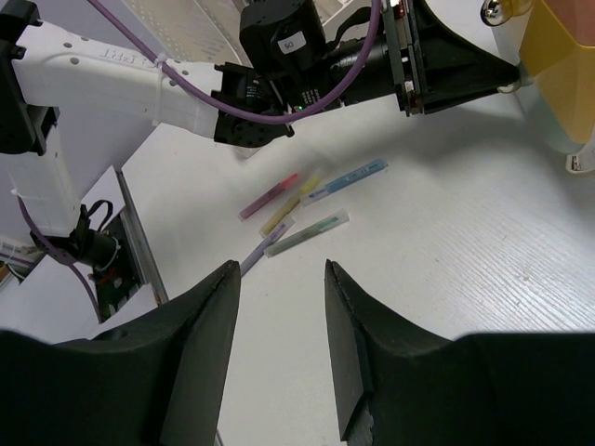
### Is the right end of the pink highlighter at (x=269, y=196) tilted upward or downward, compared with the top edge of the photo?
up

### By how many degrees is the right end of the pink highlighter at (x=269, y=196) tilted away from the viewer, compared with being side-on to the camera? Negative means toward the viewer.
-17

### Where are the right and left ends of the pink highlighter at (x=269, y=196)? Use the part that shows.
(x=299, y=174) and (x=239, y=218)

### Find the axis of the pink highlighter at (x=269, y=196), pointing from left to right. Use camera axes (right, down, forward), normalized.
[0.79, -0.54, -0.27]

